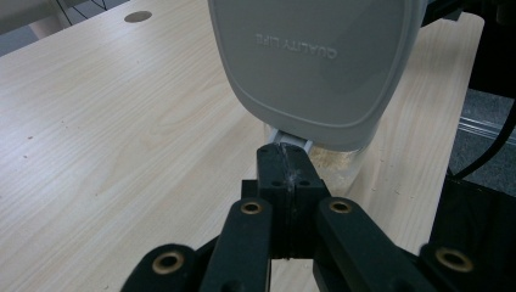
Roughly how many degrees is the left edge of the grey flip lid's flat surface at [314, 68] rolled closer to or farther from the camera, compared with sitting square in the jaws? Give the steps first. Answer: Normal (right, down, forward): x=-0.50, y=0.66, z=-0.56
Line between the fingertips: x=1.00, y=0.00, z=0.00
Result: Farther from the camera by 30°
